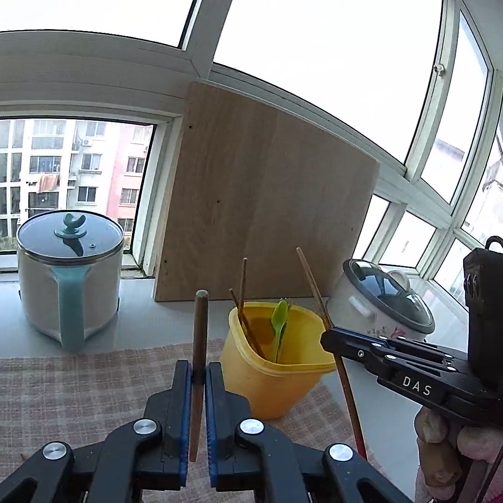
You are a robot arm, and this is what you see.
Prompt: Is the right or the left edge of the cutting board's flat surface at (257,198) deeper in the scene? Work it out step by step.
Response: Normal (right, down, forward): x=0.53, y=0.37, z=-0.77
Result: the right edge

